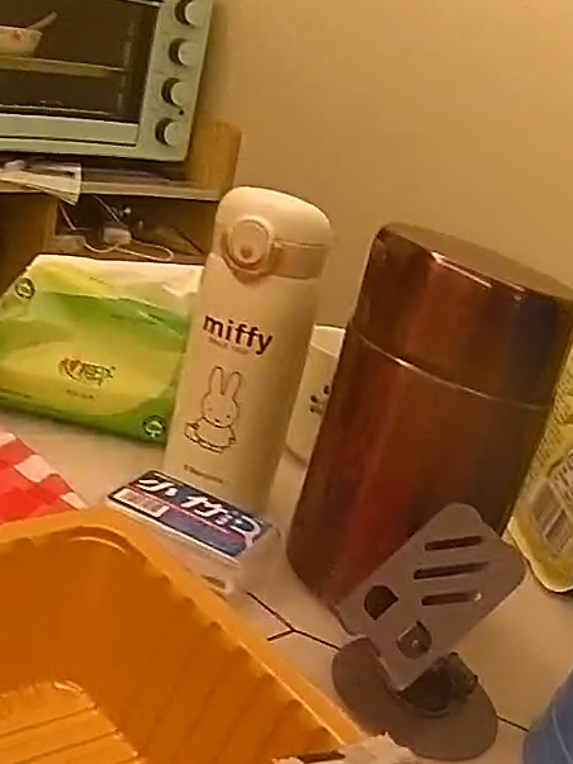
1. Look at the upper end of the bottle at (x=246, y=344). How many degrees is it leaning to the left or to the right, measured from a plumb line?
1° to the right
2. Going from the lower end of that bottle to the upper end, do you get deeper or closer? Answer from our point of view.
closer
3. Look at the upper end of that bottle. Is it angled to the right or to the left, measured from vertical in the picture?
to the right
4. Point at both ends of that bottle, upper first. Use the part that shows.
(x=285, y=194) and (x=204, y=496)
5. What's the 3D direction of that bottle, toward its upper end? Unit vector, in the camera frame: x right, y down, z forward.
(0.29, -0.91, -0.31)
